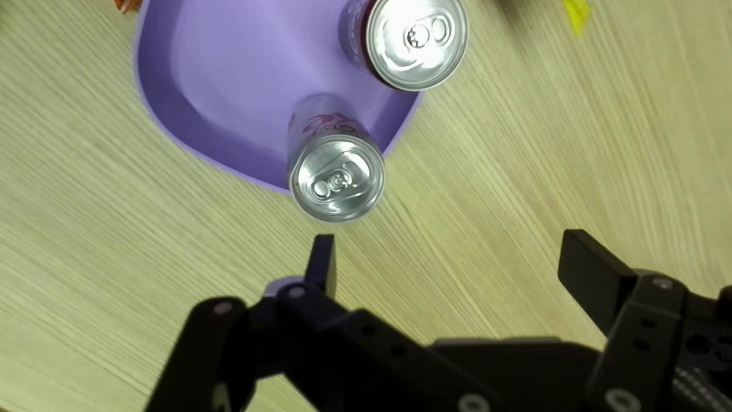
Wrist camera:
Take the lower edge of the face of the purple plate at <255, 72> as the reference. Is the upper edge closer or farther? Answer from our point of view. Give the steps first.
Normal (right, down, forward): [0.15, 0.43, -0.89]
Result: closer
